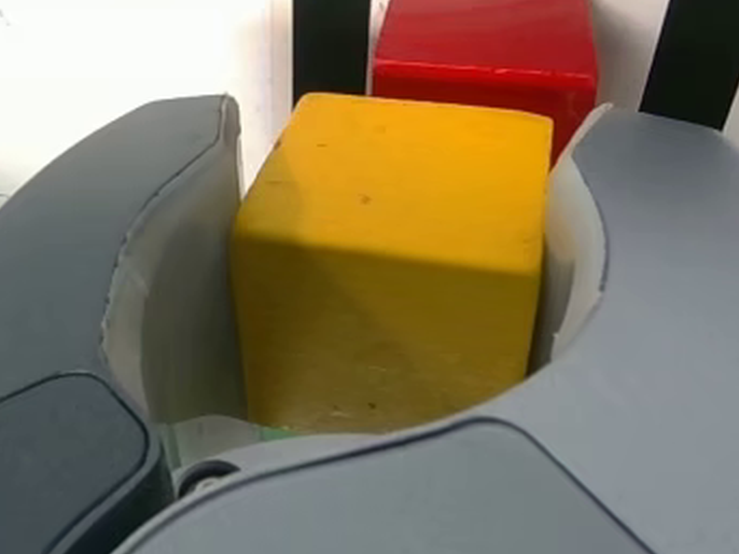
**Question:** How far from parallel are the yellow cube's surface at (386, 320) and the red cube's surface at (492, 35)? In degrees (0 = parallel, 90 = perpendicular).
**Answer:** 83°.

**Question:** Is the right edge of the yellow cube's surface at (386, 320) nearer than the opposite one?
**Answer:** Yes.

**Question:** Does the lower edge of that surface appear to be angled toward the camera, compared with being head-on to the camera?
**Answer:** No.

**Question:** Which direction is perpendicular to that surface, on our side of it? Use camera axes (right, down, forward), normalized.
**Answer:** x=-0.20, y=0.59, z=-0.78

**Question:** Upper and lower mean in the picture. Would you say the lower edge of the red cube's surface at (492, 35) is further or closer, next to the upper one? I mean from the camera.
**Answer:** Closer.

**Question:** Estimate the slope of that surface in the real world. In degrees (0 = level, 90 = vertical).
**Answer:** 88°.

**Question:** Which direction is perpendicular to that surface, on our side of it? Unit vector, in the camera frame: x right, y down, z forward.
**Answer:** x=0.01, y=-0.72, z=-0.70

